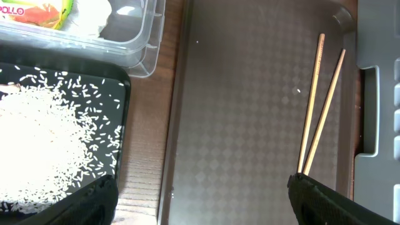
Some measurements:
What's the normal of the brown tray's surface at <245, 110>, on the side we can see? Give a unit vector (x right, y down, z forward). [0.23, -0.06, -0.97]
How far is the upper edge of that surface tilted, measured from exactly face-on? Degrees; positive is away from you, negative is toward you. 4
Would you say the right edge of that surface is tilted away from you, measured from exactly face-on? Yep
